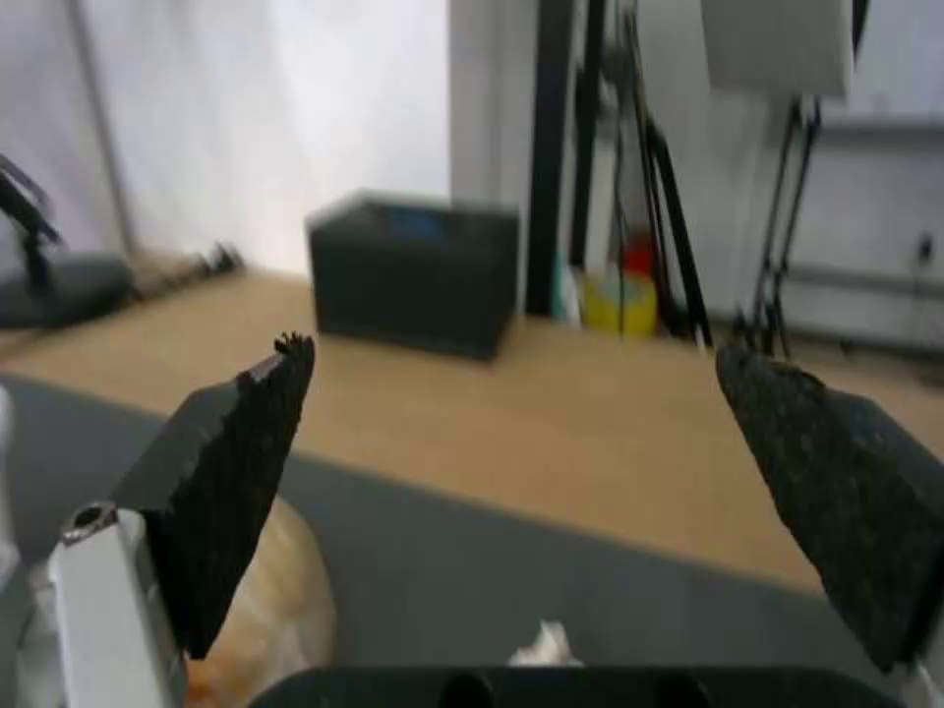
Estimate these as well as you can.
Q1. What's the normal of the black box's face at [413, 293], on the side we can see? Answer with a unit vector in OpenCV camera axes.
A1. [-0.29, 0.42, -0.86]

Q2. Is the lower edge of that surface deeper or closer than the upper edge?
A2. Deeper.

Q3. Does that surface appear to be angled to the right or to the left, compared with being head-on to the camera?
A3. To the left.

